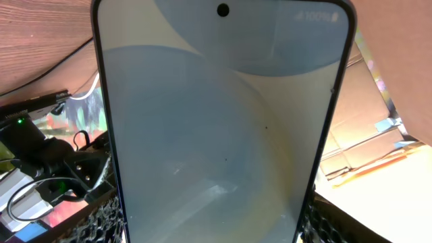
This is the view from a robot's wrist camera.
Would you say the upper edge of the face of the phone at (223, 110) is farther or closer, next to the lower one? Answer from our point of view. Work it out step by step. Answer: Normal (right, down, forward): (-0.02, 0.36, -0.93)
Result: Closer.
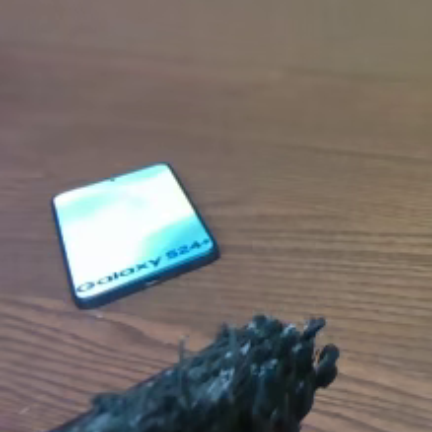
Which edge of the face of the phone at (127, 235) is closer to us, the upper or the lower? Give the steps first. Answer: Normal (right, down, forward): (-0.28, -0.83, -0.48)
Result: Lower.
